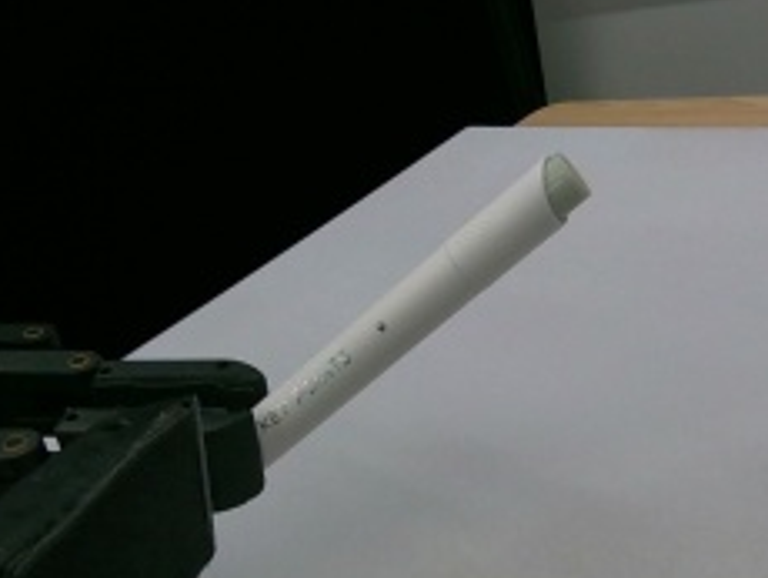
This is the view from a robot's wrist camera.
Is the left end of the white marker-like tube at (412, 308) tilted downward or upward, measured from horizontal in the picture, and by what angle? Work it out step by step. Ends: left (247, 446); right (577, 172)
Result: Downward by 40°.
